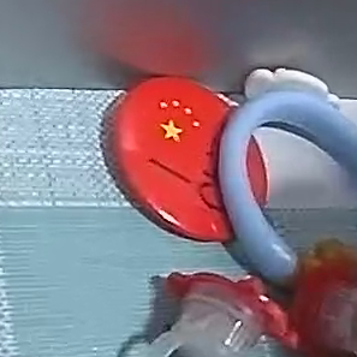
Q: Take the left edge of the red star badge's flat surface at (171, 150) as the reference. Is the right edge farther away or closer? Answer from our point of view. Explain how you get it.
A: Normal (right, down, forward): (0.48, -0.44, -0.76)
Result: Farther away.
